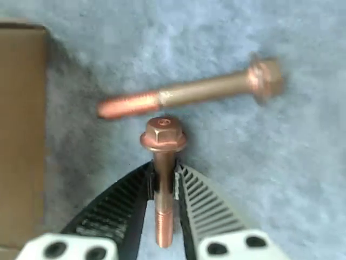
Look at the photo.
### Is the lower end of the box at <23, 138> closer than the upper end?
No.

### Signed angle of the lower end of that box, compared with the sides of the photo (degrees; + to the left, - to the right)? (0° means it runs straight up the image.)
0

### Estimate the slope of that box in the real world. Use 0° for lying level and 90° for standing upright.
4°.

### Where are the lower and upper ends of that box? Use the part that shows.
<25, 256> and <24, 22>

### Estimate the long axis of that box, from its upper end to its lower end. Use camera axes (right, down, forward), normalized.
(-0.19, 0.93, 0.32)

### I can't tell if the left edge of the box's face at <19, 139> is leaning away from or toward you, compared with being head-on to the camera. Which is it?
Toward me.

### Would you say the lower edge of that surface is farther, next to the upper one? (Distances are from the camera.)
Yes.

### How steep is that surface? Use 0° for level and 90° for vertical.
88°.

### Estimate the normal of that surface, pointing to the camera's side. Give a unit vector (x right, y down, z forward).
(0.98, 0.18, 0.07)

